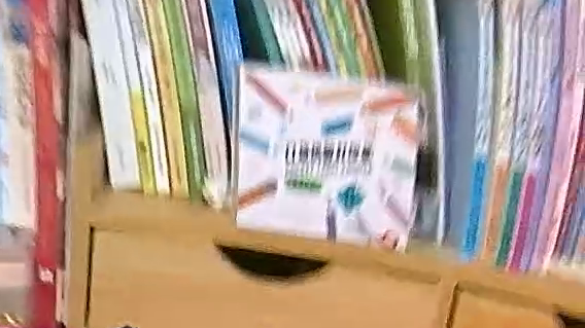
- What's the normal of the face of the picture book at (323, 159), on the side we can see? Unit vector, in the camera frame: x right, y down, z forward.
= [0.15, 0.14, -0.98]
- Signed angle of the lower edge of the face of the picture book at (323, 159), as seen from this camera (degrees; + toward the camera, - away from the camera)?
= -8
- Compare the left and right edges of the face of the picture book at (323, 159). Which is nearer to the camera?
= left
